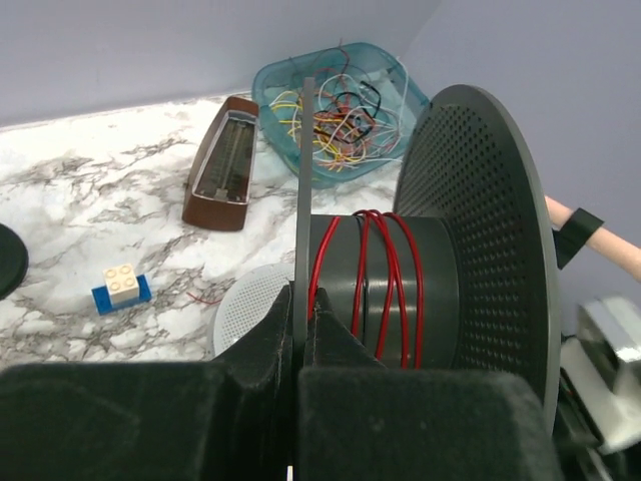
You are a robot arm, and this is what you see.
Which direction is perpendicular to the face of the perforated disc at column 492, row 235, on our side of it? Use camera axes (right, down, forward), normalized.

(-0.99, -0.04, -0.11)

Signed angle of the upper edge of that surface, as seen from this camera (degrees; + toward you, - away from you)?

-5

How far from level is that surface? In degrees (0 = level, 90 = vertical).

74 degrees

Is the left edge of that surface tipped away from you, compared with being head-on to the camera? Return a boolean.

true

